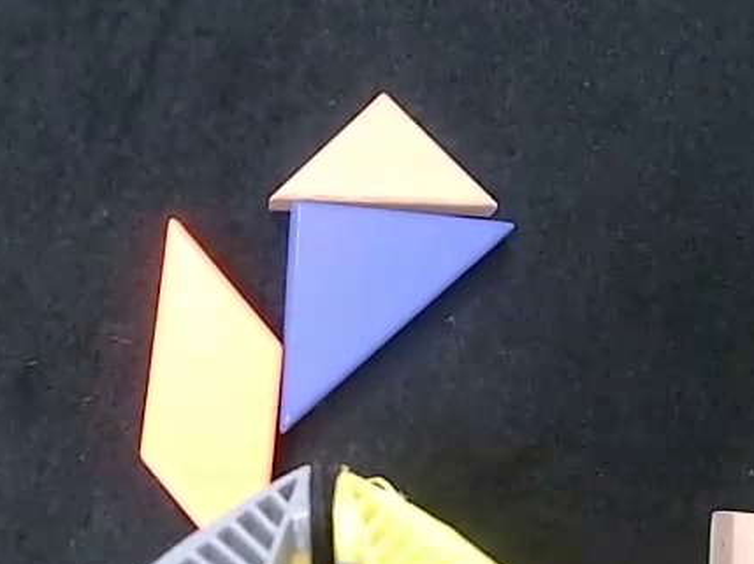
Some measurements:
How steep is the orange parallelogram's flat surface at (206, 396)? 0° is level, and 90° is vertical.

13°

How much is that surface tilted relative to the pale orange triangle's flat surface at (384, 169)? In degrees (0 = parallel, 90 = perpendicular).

11°

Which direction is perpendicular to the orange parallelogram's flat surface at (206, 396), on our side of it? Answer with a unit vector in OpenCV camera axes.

(-0.05, -0.15, -0.99)

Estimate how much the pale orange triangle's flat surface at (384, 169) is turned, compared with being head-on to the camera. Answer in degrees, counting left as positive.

-8

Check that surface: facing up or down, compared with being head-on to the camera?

up

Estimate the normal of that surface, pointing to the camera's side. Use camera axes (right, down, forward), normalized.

(0.11, -0.23, -0.97)

